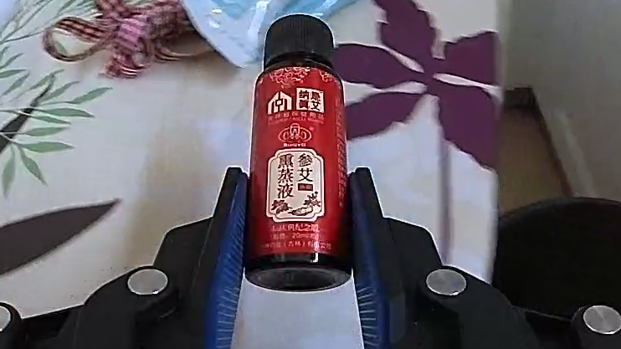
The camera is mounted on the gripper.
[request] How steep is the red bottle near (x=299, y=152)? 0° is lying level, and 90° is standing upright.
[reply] 12°
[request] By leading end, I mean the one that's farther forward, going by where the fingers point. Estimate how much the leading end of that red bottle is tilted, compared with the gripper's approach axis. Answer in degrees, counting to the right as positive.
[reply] -1
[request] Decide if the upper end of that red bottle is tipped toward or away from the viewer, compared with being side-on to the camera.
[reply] away
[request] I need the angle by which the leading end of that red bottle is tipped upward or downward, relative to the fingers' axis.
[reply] 36° up
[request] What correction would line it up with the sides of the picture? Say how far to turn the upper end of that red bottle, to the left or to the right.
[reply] turn it 1° right
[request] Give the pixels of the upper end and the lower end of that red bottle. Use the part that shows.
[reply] (x=297, y=14) and (x=300, y=290)
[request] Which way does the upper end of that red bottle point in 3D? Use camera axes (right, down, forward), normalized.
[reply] x=-0.02, y=-0.90, z=0.44
